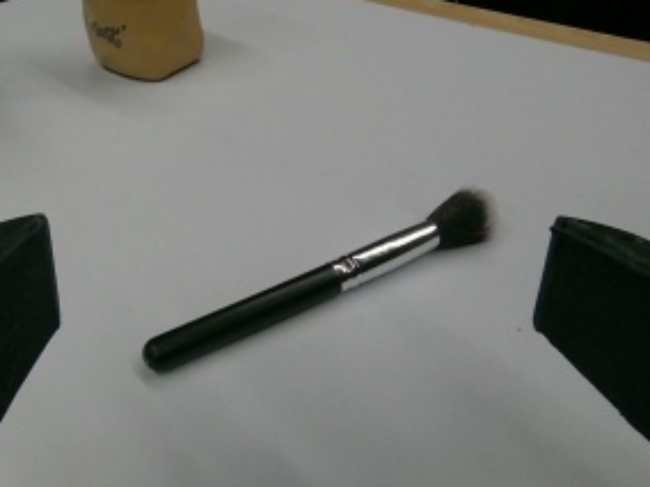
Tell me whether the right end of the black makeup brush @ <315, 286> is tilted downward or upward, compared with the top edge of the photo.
Upward.

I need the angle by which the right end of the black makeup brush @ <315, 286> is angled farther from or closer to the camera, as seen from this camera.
Farther from the camera by 22°.

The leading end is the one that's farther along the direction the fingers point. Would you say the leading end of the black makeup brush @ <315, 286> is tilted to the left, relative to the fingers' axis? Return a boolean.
False

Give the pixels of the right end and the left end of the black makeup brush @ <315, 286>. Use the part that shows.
<491, 207> and <144, 362>

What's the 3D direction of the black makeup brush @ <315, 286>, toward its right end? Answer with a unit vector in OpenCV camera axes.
(0.85, -0.37, 0.37)

